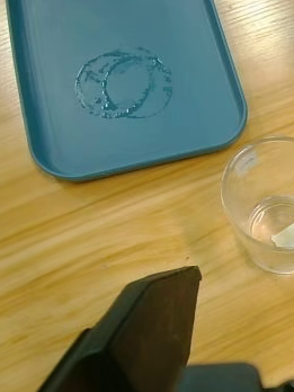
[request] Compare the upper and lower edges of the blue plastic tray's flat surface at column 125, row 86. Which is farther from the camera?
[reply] the upper edge
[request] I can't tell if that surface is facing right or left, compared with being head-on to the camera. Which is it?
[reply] left
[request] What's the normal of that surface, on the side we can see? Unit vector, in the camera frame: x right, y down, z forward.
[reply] (-0.32, -0.40, -0.86)
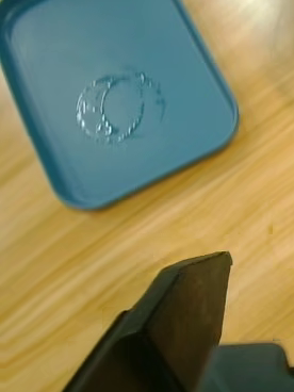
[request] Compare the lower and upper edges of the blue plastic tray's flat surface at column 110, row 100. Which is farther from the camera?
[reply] the upper edge
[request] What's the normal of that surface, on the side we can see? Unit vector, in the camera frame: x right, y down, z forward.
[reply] (-0.48, -0.28, -0.83)
